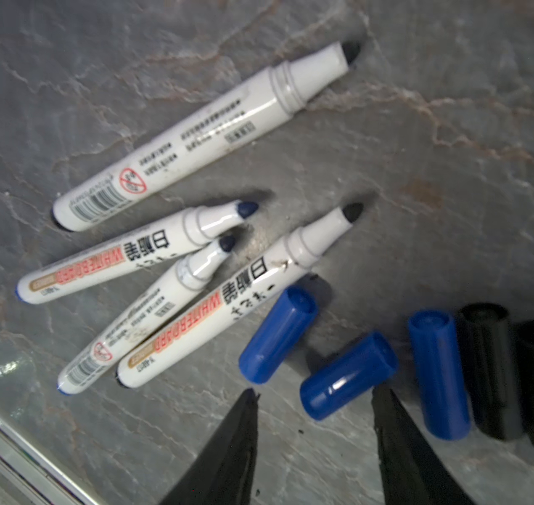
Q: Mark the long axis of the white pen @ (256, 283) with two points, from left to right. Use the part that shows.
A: (119, 383) and (363, 206)
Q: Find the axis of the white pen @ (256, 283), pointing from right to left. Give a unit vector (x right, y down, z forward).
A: x=-0.71, y=0.52, z=0.48
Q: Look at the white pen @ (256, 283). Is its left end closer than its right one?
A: nope
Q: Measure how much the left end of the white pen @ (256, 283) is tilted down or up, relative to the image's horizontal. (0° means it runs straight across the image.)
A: 36° down
